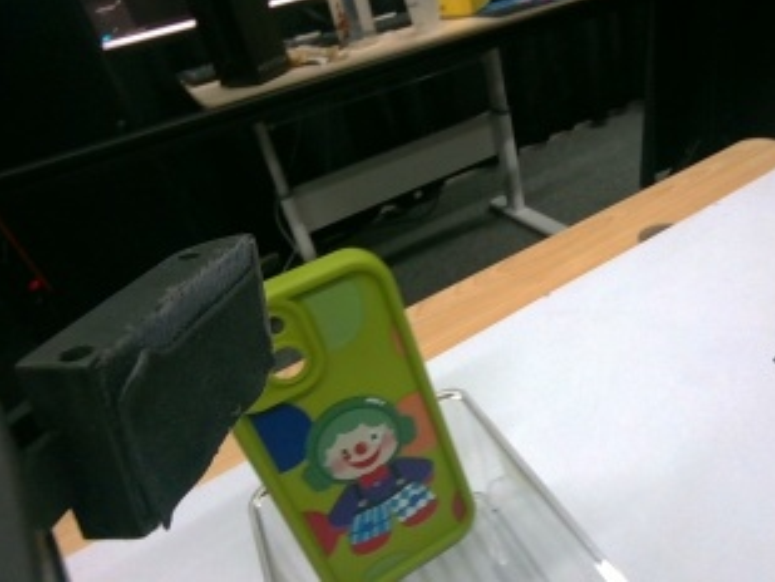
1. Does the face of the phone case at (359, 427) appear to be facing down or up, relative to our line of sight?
Down
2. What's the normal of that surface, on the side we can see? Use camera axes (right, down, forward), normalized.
x=0.28, y=0.30, z=-0.91
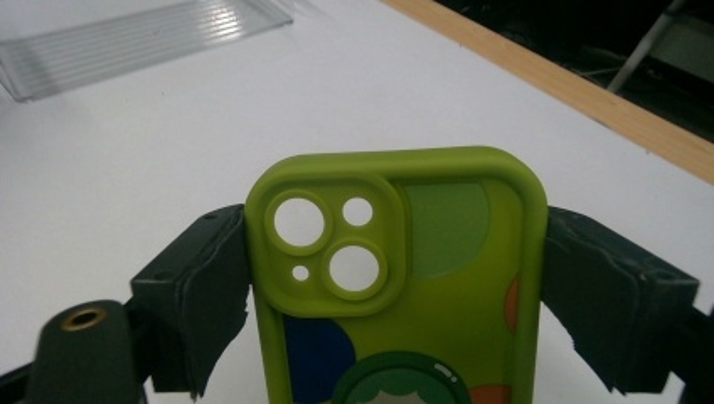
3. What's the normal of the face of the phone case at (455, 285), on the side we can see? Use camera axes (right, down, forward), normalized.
x=-0.04, y=0.19, z=-0.98
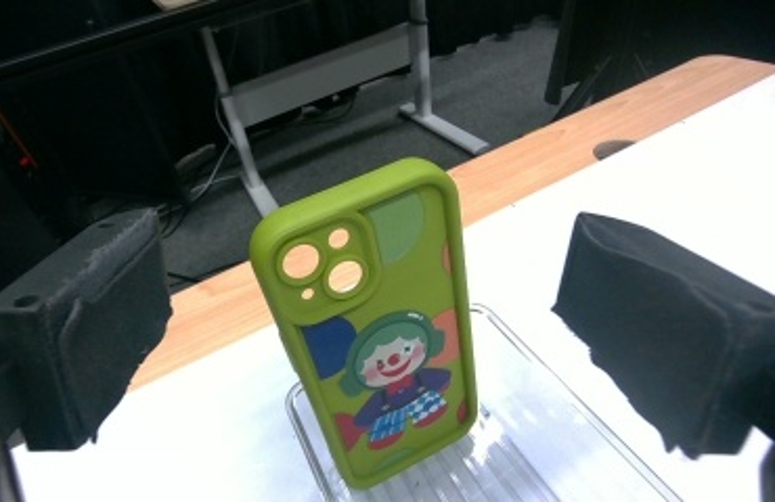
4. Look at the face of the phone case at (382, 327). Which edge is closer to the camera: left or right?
Left
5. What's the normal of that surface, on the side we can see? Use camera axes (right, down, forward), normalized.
x=0.45, y=0.44, z=-0.77
